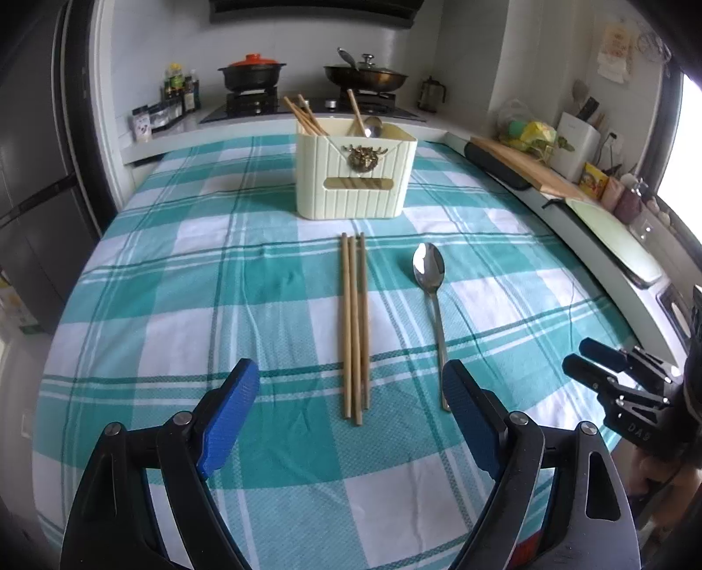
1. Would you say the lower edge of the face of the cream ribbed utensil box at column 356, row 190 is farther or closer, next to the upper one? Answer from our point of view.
Farther.
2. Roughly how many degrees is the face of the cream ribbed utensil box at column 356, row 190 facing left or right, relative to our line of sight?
Right by 14 deg.
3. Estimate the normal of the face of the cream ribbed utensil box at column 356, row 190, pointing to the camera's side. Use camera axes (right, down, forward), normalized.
[0.20, 0.72, -0.66]
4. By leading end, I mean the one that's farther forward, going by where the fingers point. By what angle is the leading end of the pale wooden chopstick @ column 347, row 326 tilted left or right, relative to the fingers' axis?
Left by 1 deg.
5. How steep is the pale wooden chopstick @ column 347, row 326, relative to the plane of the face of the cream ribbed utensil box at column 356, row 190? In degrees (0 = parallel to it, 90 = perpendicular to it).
80 deg.
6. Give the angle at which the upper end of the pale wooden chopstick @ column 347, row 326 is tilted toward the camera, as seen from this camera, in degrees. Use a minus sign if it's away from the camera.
-40
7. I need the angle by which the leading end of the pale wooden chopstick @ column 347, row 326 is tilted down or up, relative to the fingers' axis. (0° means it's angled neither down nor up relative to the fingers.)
Up by 32 deg.
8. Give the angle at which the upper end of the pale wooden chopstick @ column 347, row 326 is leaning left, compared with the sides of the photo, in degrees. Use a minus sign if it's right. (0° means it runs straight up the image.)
1
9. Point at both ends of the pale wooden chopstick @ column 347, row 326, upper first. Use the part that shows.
column 345, row 233 and column 348, row 418
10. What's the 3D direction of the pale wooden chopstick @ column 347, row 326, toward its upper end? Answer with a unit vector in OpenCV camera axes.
[-0.02, -0.72, 0.69]
